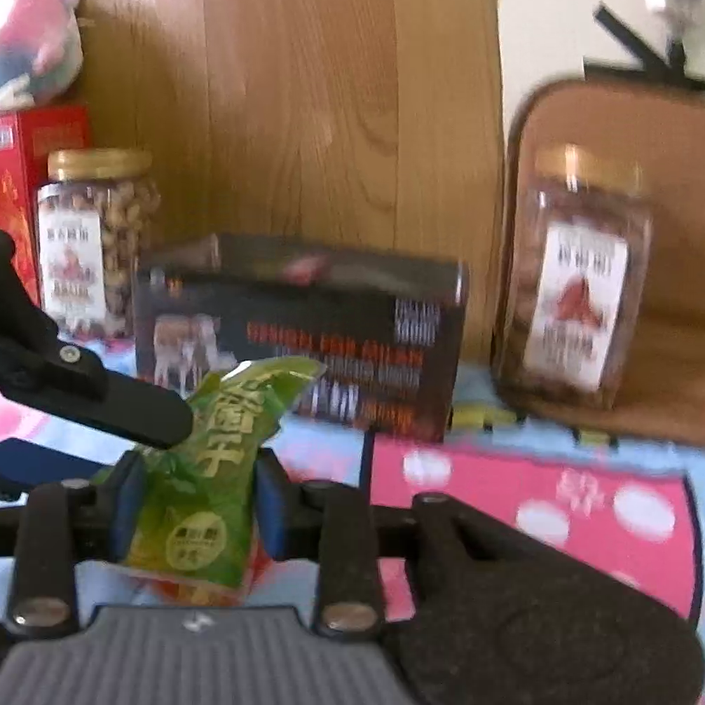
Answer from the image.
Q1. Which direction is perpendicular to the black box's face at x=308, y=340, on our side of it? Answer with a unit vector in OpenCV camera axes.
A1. (-0.21, 0.32, -0.92)

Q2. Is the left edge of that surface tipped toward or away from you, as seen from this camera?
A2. away

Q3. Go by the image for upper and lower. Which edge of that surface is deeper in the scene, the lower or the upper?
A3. lower

